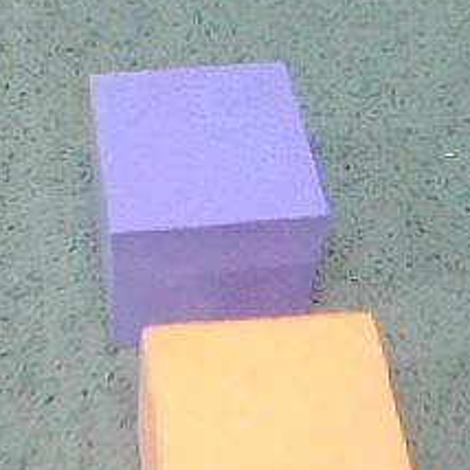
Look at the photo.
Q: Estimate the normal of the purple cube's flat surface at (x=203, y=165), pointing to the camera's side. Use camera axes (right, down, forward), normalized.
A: [0.07, -0.59, -0.81]
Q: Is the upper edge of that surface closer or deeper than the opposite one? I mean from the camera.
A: deeper
